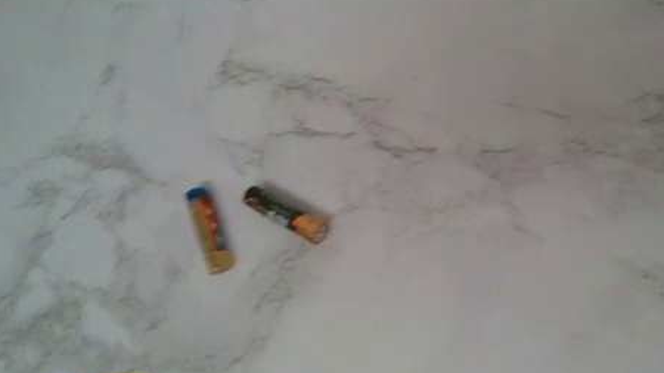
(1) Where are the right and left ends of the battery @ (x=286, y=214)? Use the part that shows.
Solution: (x=326, y=235) and (x=244, y=192)
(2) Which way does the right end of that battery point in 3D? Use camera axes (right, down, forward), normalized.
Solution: [0.78, 0.38, -0.49]
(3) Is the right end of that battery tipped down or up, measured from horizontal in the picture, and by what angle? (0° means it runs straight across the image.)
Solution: 27 degrees down
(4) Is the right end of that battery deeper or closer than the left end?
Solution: closer
